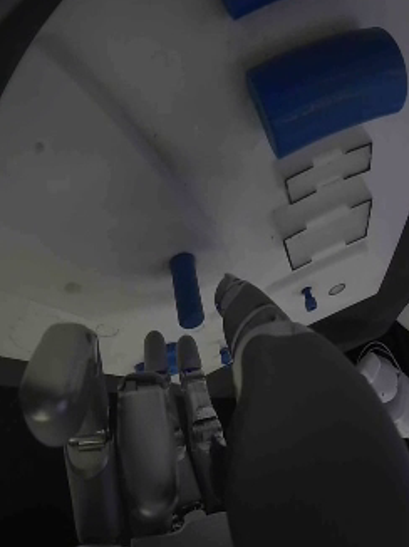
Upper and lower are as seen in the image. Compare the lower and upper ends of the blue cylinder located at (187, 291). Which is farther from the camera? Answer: Upper.
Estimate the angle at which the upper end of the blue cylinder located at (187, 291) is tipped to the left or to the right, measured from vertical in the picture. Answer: Left by 9 degrees.
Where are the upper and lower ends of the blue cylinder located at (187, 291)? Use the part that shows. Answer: (181, 253) and (193, 328)
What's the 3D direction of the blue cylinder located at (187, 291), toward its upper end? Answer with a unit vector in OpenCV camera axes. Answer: x=-0.20, y=-0.82, z=0.53
